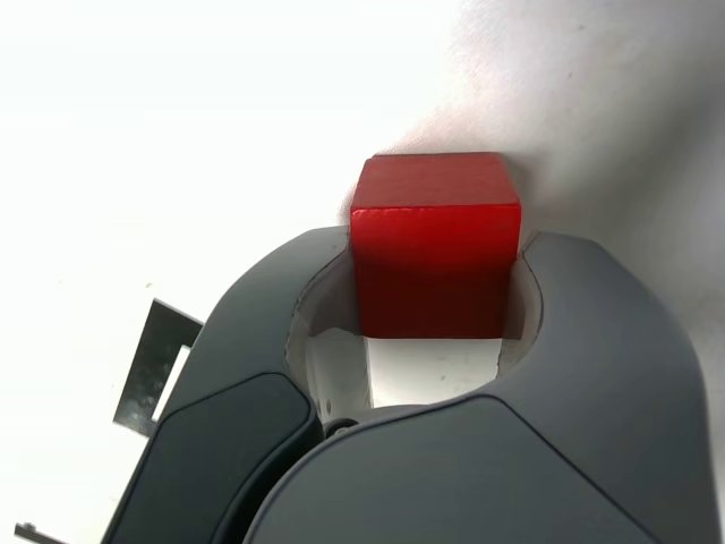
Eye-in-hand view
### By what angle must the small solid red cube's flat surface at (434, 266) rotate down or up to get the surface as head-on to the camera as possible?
turn it up by 29 degrees

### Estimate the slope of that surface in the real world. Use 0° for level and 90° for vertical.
1 degree

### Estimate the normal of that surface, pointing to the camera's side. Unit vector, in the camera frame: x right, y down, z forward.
(-0.13, 0.49, -0.86)

